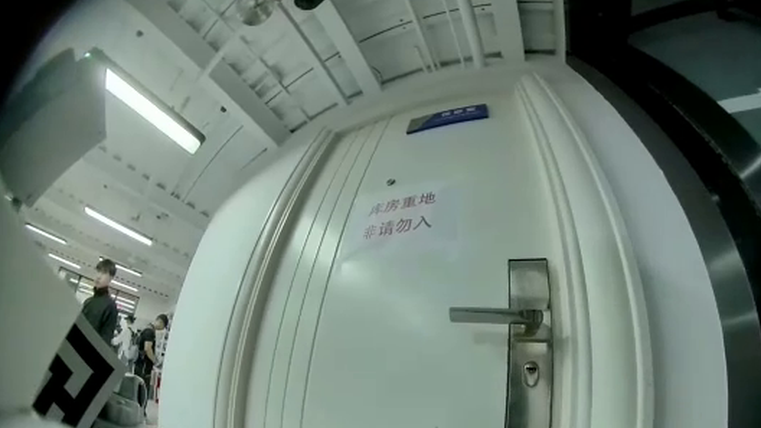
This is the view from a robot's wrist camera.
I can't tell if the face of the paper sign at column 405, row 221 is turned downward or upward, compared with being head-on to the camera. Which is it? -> Up
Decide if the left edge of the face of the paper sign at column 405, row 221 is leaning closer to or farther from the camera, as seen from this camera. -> Farther
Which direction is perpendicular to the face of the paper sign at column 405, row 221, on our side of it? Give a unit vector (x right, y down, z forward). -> [-0.49, -0.66, -0.57]
